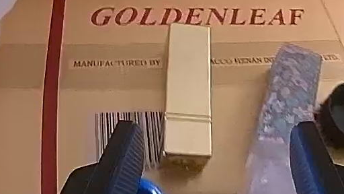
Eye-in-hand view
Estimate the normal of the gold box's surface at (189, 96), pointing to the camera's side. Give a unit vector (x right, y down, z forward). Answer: [0.13, -0.45, -0.88]
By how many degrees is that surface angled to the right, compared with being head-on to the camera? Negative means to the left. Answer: 11
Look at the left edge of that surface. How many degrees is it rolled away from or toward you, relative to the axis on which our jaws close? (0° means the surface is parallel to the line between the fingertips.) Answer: toward by 12°
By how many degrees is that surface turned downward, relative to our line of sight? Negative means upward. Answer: -27
